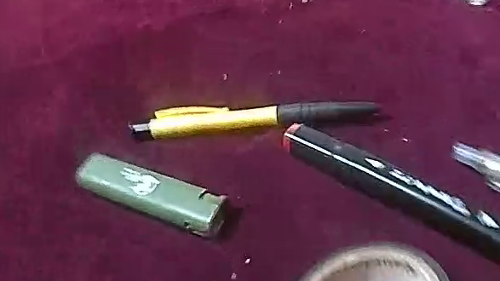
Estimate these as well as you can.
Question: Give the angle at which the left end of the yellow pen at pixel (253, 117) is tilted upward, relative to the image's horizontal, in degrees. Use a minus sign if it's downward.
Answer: -4

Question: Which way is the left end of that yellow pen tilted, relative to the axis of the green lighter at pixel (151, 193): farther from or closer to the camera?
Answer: closer

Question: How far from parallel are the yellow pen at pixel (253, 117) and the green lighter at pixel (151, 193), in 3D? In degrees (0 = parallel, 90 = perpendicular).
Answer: 26 deg

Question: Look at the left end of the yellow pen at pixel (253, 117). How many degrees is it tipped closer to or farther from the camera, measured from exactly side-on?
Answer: farther by 9 deg

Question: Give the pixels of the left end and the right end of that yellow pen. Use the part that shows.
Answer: (129, 128) and (377, 110)

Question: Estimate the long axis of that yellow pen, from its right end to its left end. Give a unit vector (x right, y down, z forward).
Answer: [-0.98, 0.07, 0.16]

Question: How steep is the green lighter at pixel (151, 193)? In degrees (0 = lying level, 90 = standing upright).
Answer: 0 deg

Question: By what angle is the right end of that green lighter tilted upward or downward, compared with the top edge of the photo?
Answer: down by 21 deg

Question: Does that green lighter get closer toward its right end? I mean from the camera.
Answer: yes

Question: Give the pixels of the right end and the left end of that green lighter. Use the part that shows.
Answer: (224, 221) and (78, 164)

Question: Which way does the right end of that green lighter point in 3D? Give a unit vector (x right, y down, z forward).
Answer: [0.86, 0.26, -0.44]

